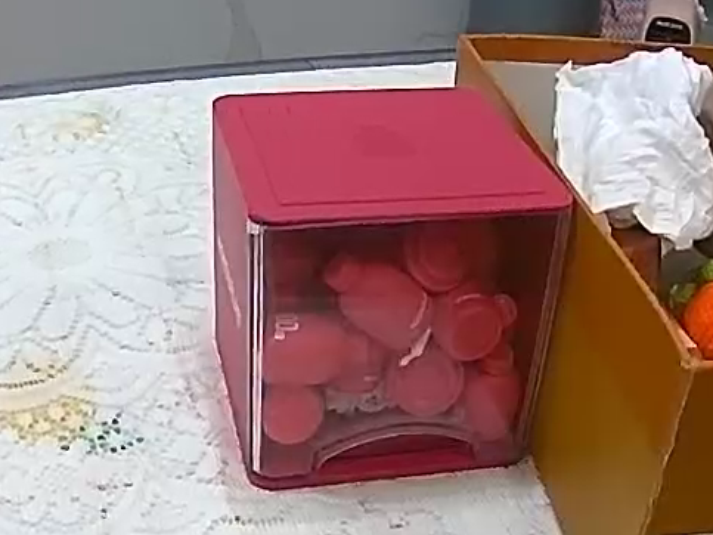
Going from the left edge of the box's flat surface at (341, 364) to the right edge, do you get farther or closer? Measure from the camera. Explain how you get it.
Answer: Normal (right, down, forward): (0.25, 0.37, -0.90)
Result: farther
